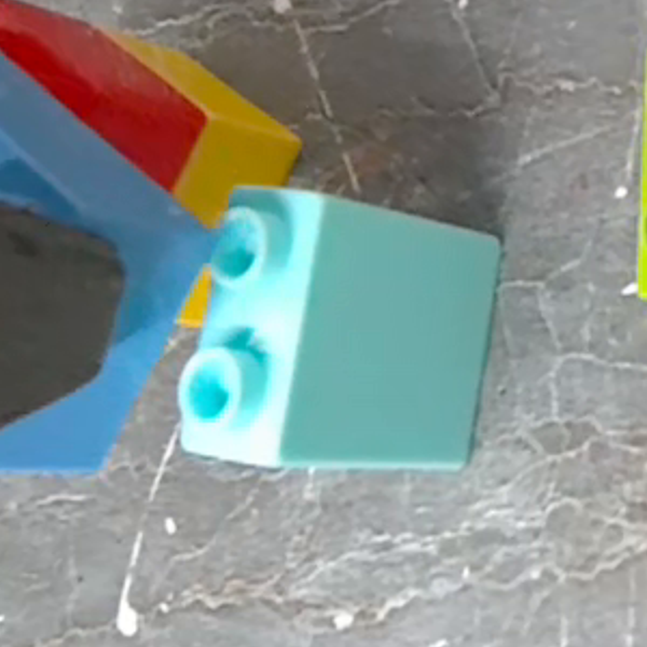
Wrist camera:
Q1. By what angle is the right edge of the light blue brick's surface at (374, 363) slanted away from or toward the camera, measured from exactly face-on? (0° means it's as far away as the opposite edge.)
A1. away by 47°

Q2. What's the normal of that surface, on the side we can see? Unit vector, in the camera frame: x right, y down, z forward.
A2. (0.70, 0.15, -0.70)

